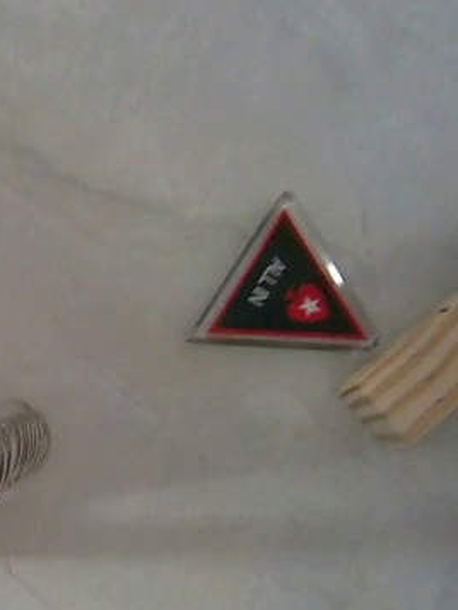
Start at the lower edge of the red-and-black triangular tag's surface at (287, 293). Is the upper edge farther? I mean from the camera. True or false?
true
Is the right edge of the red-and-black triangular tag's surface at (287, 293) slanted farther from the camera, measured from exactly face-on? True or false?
true
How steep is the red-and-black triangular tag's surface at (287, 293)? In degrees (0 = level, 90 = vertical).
1 degree
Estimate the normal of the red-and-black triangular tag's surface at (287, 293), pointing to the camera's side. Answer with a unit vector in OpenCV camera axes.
x=0.37, y=-0.28, z=-0.89
